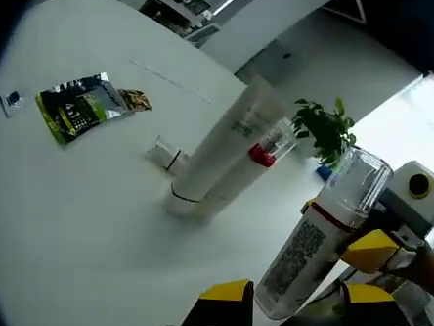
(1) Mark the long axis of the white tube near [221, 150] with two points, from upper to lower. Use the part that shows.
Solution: [275, 91] and [174, 214]
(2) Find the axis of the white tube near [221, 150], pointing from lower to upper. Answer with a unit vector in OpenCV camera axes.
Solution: x=0.57, y=-0.68, z=-0.47
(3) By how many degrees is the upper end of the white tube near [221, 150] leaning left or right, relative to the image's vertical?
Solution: Right by 40 degrees
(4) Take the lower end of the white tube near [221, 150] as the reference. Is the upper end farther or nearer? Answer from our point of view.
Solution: Nearer
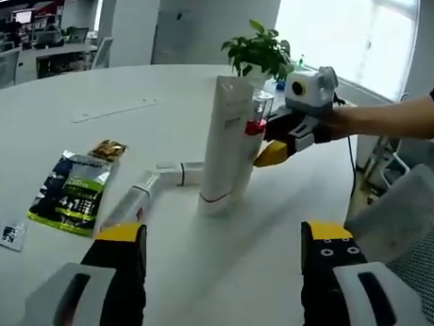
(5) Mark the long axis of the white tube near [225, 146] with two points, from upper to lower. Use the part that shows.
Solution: [240, 77] and [210, 215]
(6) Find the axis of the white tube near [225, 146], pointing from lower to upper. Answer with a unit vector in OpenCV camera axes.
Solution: x=0.17, y=-0.82, z=-0.54
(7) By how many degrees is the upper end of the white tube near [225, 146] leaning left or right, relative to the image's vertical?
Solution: Right by 13 degrees
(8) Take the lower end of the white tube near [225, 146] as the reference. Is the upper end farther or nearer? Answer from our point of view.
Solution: Nearer
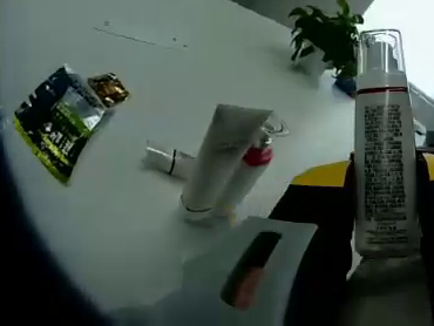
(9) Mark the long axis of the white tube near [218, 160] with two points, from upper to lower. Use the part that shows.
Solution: [251, 98] and [191, 222]
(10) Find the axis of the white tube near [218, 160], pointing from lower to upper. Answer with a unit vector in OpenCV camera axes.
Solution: x=0.35, y=-0.64, z=-0.68
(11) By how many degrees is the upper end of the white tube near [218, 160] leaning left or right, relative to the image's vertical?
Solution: Right by 26 degrees
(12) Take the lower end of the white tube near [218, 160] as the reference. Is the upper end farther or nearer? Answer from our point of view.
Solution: Nearer
